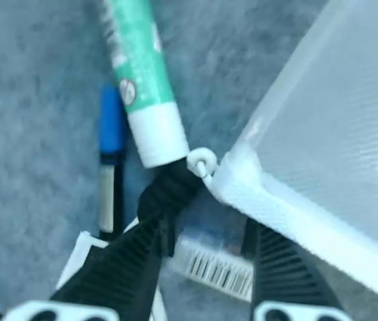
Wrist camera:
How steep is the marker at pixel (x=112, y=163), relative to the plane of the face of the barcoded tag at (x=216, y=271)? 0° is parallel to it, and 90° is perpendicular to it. 3°
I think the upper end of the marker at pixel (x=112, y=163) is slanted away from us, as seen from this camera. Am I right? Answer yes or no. No
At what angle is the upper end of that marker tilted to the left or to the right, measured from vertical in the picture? 1° right
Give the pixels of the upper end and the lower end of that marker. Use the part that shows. (x=114, y=85) and (x=110, y=241)
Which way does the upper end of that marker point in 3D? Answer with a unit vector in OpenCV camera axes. [0.06, -0.98, -0.16]
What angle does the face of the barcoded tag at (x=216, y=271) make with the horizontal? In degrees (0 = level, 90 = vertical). 5°
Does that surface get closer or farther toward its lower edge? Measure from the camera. Farther
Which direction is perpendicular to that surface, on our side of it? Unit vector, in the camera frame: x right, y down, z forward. [-0.18, 0.09, -0.98]
